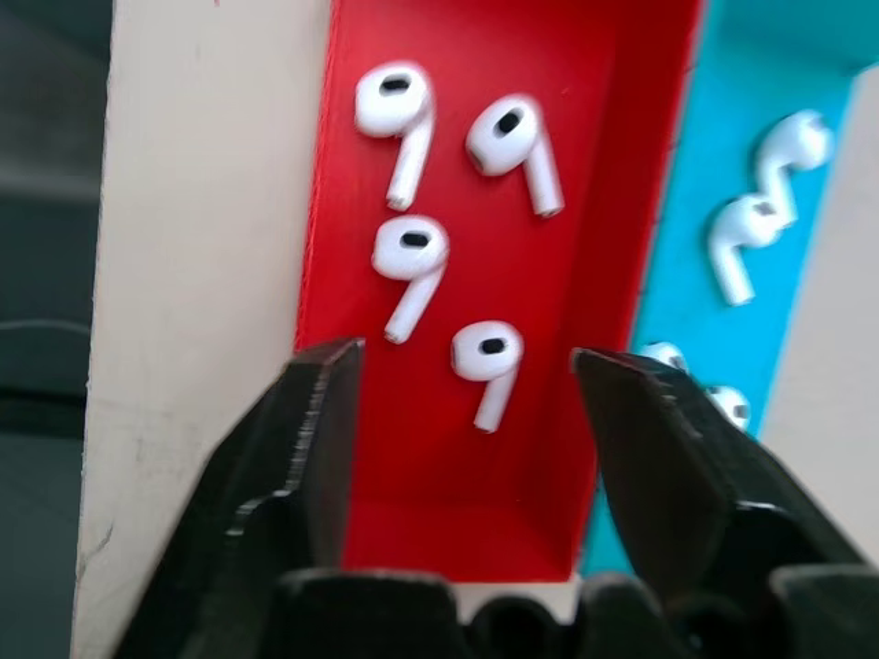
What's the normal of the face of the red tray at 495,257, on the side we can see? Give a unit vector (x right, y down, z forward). (0.20, 0.21, -0.96)
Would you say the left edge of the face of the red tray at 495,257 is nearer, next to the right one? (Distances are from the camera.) Yep
